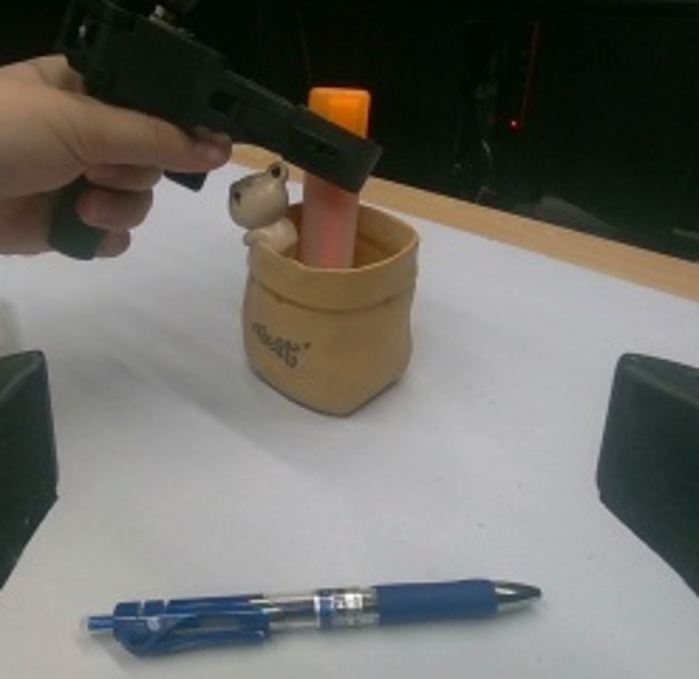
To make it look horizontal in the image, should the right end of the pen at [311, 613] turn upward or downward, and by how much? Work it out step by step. Ends: right [539, 590]; left [88, 634]
Result: turn it 6° down
